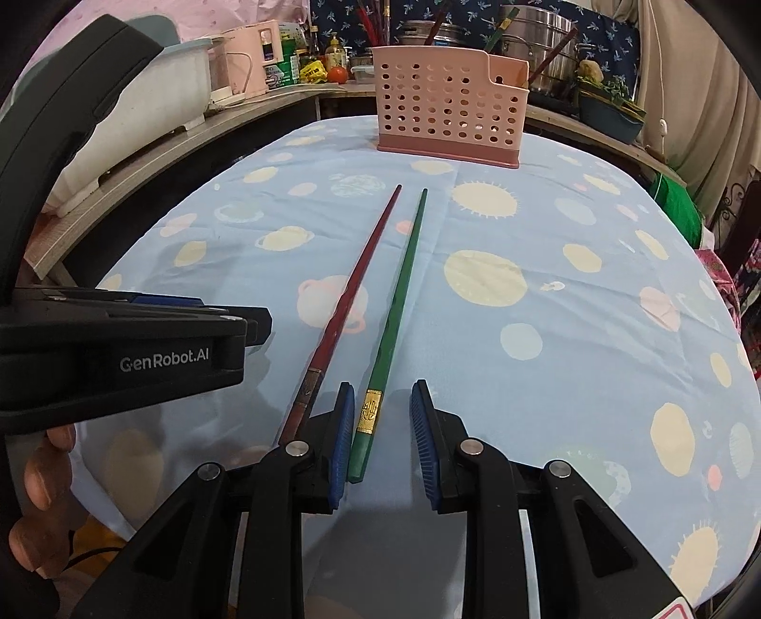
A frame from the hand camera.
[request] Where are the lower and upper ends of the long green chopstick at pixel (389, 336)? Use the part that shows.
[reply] (351, 482) and (425, 189)
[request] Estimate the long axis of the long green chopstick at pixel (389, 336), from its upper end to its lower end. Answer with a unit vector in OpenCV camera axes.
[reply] (-0.22, 0.72, -0.66)
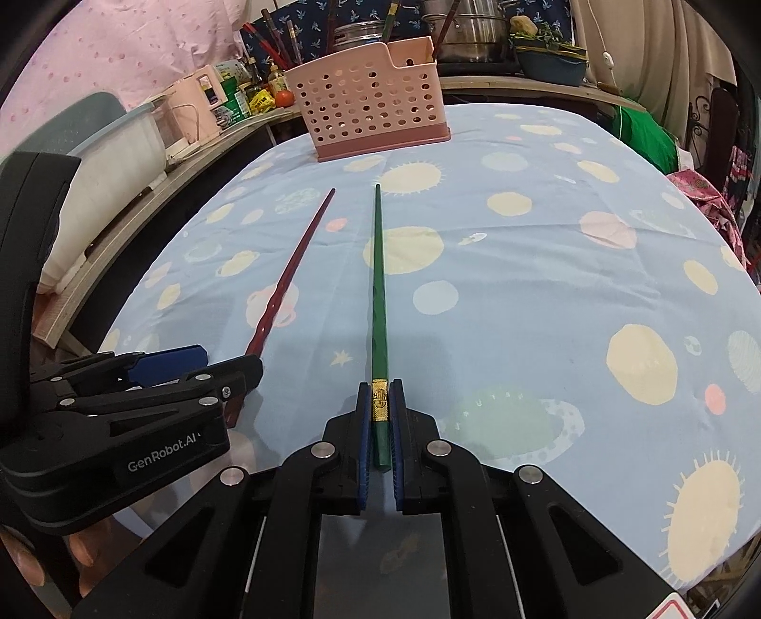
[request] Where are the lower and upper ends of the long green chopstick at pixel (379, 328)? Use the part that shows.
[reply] (381, 472) and (377, 184)
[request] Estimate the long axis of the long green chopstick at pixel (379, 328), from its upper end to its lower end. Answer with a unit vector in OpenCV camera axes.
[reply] (0.01, 0.73, -0.69)
